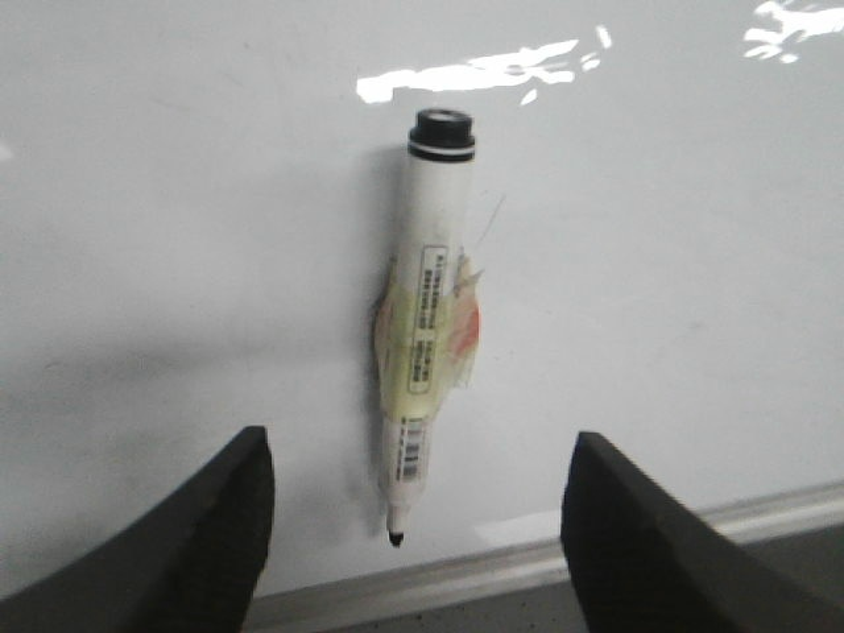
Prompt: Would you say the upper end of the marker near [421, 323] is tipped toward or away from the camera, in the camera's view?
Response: toward

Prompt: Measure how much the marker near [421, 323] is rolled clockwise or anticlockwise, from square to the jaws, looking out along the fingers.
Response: clockwise by 3°

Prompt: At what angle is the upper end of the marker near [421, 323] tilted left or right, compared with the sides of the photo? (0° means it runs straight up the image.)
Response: right by 7°

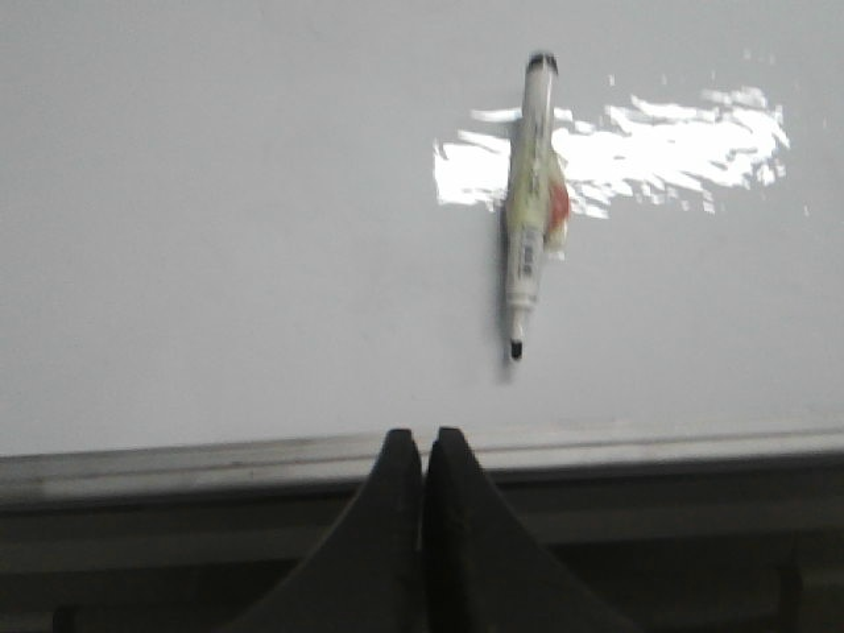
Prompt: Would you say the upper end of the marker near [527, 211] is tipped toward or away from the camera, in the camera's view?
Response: away

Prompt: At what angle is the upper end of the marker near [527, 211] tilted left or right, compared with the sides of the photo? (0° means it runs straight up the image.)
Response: right by 5°

